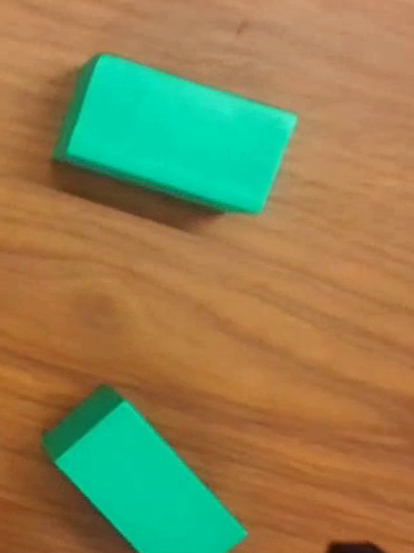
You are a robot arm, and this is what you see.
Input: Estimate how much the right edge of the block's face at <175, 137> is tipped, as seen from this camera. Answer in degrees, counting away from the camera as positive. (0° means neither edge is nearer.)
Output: 11
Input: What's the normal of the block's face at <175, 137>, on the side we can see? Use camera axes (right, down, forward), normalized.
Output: [0.23, 0.09, -0.97]
